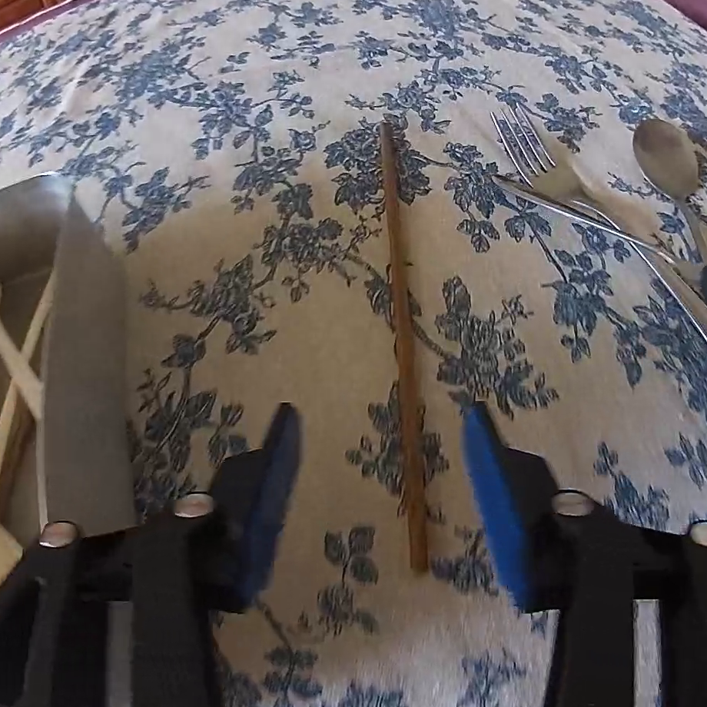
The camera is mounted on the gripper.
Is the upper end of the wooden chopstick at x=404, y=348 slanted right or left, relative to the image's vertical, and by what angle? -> Left by 5°
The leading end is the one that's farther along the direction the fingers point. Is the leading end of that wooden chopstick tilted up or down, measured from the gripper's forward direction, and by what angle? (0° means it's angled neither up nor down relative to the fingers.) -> Up by 42°
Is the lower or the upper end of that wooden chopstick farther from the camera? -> Upper
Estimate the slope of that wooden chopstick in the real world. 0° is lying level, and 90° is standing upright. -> 0°
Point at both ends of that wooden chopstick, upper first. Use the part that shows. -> x=384, y=121 and x=421, y=573
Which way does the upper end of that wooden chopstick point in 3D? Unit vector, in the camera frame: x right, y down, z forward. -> (-0.02, -0.90, 0.44)
